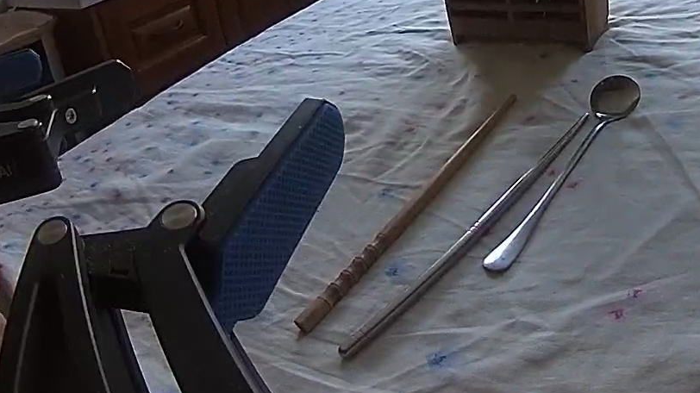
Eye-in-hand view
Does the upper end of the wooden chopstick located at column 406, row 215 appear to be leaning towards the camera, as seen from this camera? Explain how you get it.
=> Ends: upper column 515, row 95; lower column 297, row 329
Axis, lower to upper (right, down, forward): [0.63, -0.58, 0.53]
Result: No.
